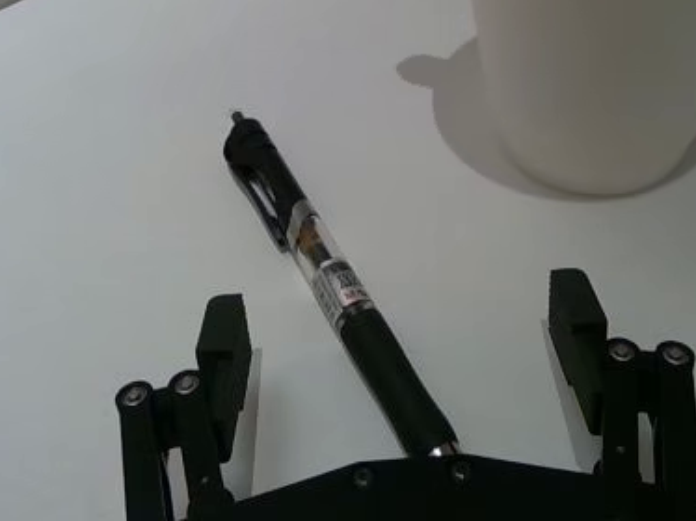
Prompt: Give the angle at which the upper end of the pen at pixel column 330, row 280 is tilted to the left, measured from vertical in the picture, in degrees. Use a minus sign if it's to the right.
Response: 32

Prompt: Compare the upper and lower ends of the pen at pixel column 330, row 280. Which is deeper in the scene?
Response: Upper.

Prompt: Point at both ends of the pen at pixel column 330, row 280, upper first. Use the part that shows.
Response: column 227, row 117 and column 444, row 460

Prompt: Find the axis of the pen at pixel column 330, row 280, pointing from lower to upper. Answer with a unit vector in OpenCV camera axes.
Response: (-0.47, -0.67, 0.57)

